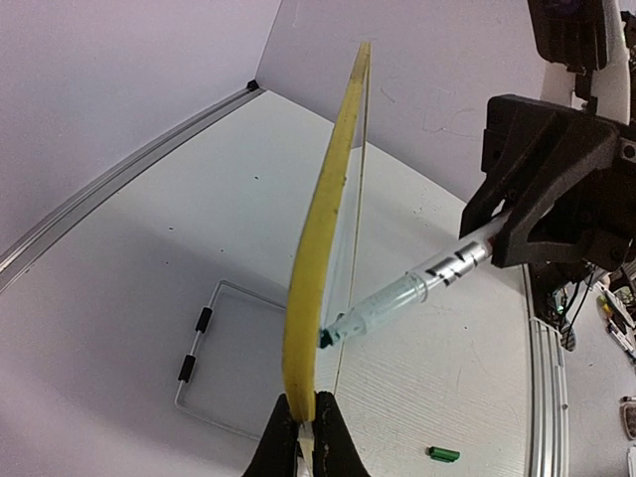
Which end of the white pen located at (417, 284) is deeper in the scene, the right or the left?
Right.
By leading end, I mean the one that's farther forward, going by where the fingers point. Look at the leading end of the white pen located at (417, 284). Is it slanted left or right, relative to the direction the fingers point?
Right.
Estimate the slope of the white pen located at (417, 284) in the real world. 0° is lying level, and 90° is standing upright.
19°.
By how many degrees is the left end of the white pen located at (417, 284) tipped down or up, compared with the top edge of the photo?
Down by 33°.
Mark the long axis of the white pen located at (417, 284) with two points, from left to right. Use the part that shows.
(317, 344) and (514, 217)
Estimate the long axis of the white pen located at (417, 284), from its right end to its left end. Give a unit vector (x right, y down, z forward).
[-0.85, 0.40, -0.33]
